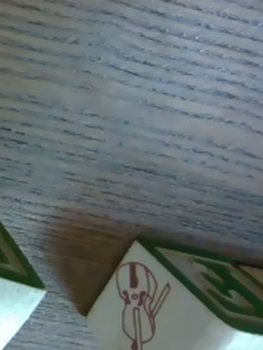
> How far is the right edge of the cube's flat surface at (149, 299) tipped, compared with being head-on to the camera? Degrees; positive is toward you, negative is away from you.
45
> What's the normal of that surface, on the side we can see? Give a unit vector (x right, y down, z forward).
[-0.71, -0.16, -0.68]
